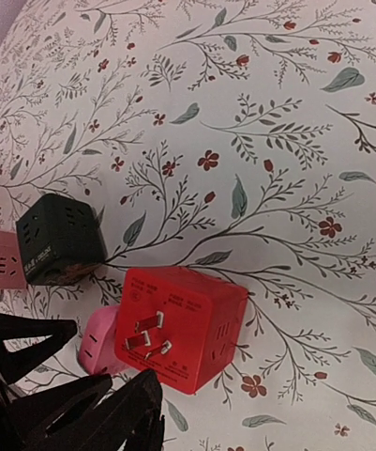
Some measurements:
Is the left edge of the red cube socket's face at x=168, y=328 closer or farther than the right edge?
farther
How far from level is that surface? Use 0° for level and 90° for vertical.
3°
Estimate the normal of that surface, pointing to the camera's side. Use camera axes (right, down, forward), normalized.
[-0.47, -0.10, -0.88]
